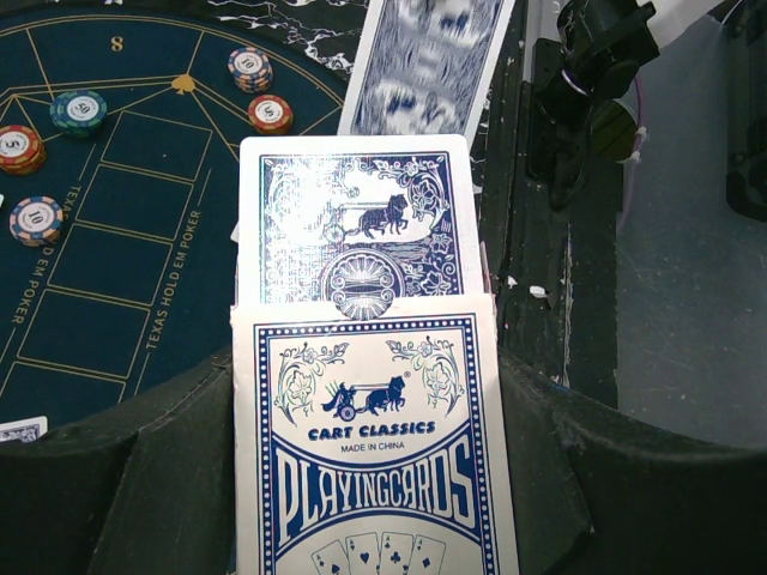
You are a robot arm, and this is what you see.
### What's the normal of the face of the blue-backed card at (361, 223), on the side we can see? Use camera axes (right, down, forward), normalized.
(0.08, -0.26, -0.96)

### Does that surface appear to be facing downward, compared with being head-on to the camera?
no

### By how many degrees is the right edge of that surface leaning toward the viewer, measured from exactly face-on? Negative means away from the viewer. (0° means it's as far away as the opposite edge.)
-2

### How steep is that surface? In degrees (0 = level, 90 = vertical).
7°

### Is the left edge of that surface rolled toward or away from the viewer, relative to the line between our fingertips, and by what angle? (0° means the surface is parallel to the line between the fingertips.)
3° toward

